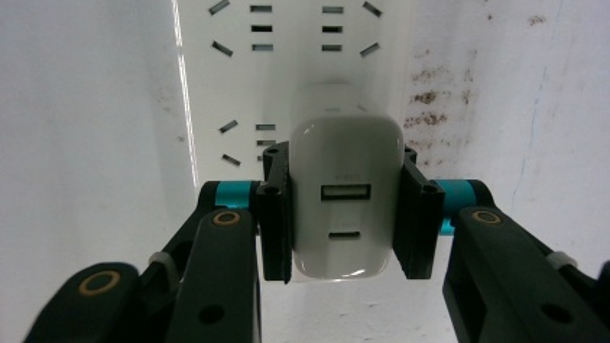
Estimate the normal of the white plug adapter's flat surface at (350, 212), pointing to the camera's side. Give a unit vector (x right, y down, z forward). (0.08, 0.32, -0.94)
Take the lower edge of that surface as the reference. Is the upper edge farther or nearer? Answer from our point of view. nearer
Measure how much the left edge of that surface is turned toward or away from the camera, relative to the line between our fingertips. toward the camera by 4 degrees
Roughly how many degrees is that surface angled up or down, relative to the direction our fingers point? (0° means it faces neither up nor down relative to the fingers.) down by 1 degree
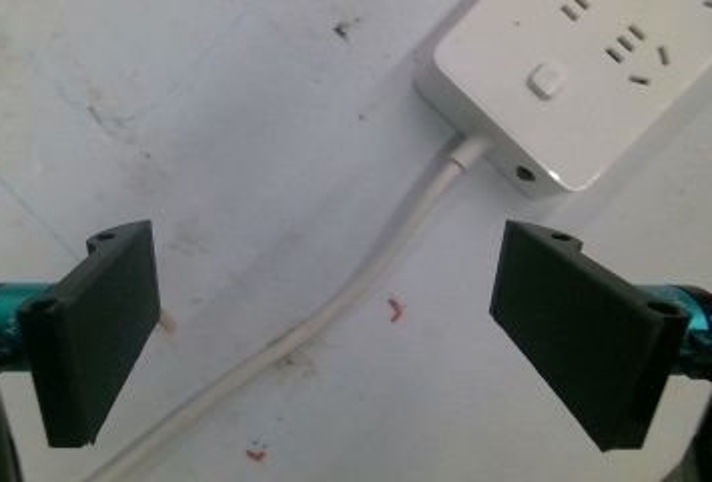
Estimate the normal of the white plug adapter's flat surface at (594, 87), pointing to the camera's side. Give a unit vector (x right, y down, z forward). (0.13, 0.00, -0.99)
